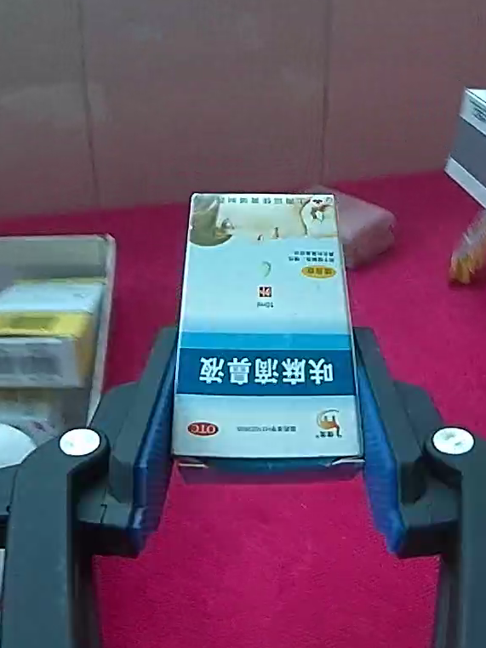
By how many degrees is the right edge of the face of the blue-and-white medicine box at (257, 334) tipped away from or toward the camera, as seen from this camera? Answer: away from the camera by 1 degree
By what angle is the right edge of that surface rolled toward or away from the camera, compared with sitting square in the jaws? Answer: away from the camera by 1 degree
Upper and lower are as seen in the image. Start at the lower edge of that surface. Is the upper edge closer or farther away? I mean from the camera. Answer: farther away
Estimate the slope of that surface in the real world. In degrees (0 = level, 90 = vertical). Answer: 23 degrees
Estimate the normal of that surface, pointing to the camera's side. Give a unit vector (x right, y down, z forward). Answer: [-0.01, -0.47, -0.88]
